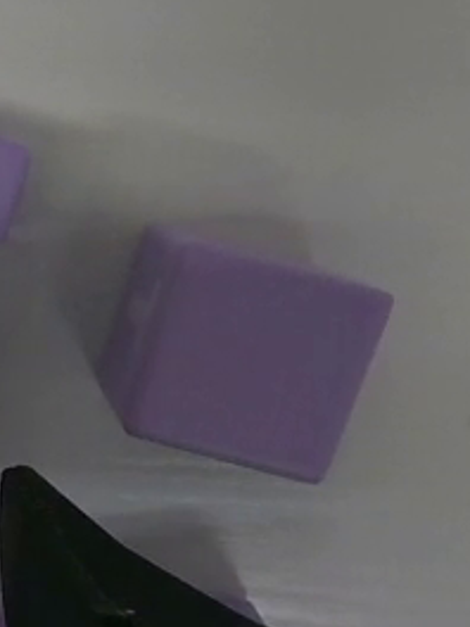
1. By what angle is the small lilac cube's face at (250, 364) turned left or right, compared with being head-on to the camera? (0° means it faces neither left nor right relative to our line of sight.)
13° right
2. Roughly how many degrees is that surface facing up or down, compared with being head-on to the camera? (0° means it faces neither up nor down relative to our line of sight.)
11° down
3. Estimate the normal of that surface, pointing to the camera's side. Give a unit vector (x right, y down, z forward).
(0.20, 0.14, -0.97)
